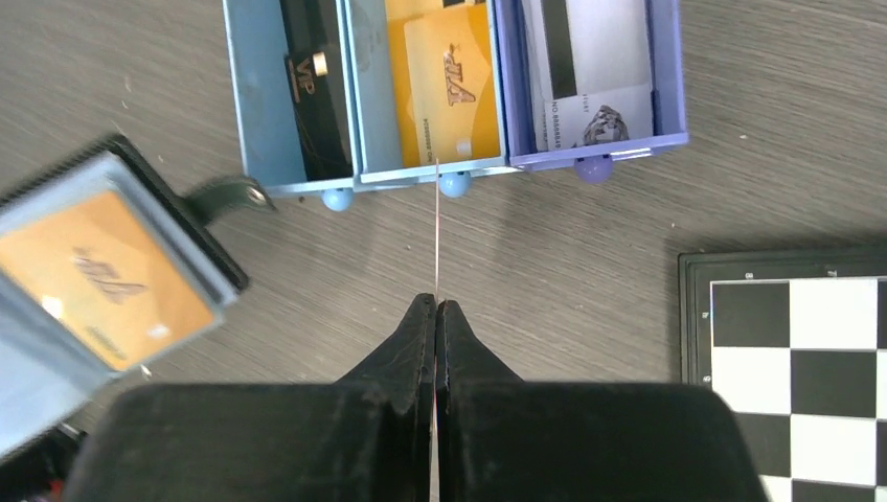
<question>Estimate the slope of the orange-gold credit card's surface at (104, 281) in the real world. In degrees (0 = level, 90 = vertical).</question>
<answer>49°</answer>
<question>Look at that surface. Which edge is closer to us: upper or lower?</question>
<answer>the upper edge</answer>
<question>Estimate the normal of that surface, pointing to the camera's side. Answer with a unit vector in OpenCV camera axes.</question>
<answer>x=0.46, y=0.39, z=-0.80</answer>
